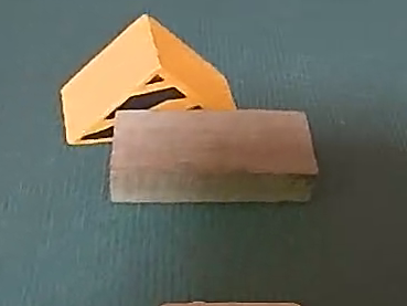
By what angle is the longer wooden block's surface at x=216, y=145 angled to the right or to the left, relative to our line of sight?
right by 6°
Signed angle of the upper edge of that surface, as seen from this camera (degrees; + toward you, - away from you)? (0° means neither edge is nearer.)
-38
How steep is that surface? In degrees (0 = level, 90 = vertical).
10°
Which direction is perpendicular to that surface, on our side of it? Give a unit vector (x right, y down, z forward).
(0.07, -0.60, -0.80)
